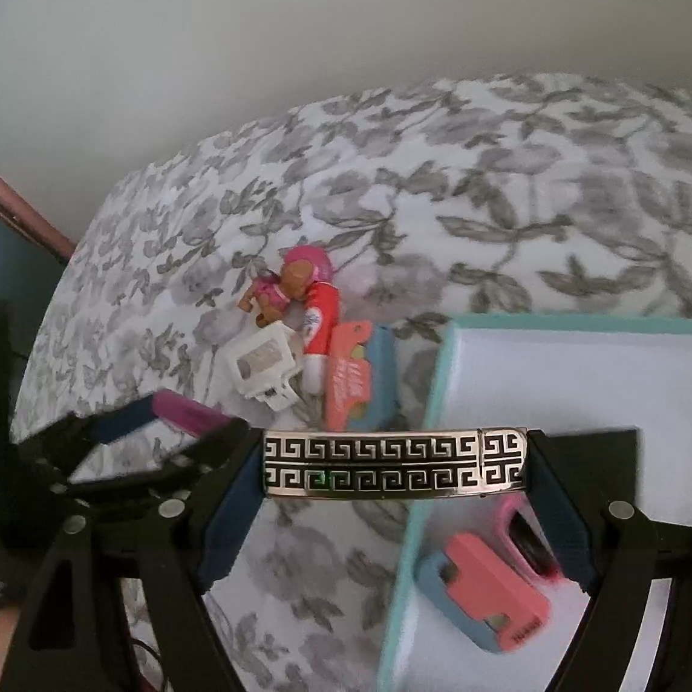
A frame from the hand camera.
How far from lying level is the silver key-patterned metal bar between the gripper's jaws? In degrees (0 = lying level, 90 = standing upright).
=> 21 degrees.
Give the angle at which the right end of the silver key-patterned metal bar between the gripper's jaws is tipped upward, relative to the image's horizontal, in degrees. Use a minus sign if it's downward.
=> 2
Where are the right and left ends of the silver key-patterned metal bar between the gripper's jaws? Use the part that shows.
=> (528, 457) and (263, 465)
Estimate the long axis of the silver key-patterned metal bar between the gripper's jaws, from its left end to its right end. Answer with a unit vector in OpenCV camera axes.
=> x=1.00, y=-0.01, z=-0.08
